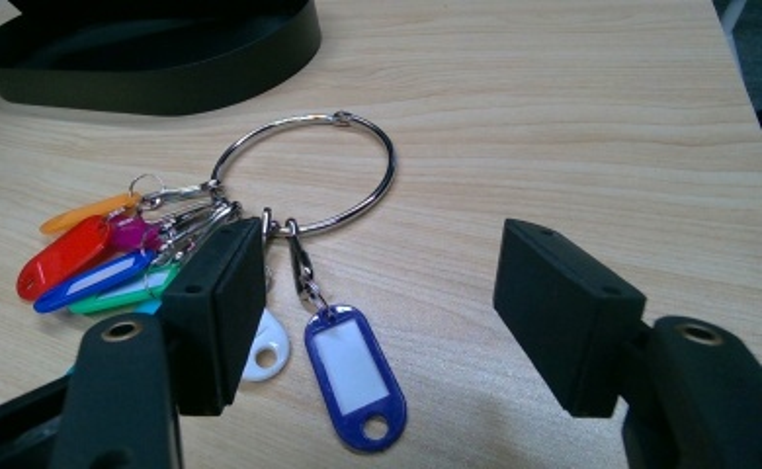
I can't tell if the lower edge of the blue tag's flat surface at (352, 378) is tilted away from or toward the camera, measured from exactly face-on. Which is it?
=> toward
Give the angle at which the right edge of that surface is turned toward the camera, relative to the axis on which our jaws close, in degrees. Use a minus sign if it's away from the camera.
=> 9
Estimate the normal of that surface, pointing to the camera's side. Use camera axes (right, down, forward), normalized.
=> x=-0.09, y=-0.65, z=-0.75
